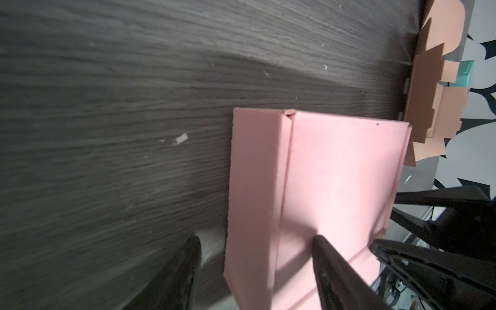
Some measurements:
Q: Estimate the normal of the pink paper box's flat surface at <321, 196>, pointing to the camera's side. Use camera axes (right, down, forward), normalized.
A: x=0.53, y=0.24, z=-0.81
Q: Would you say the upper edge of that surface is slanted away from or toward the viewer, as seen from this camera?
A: toward
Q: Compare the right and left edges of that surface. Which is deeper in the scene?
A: right
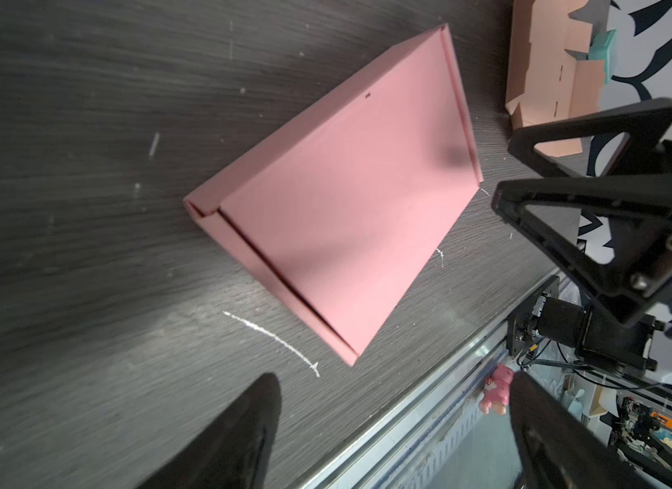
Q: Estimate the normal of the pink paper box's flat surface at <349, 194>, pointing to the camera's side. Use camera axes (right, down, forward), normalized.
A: x=0.54, y=0.20, z=-0.82
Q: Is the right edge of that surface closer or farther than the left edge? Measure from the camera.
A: farther
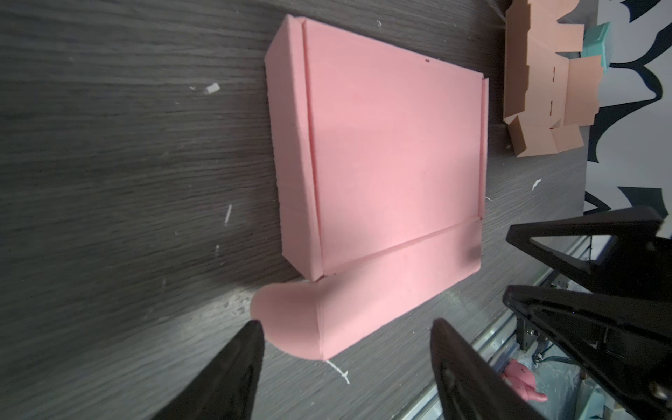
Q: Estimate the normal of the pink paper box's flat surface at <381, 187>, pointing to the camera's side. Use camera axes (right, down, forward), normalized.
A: x=0.53, y=0.12, z=-0.84
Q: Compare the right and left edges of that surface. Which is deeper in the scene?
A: right
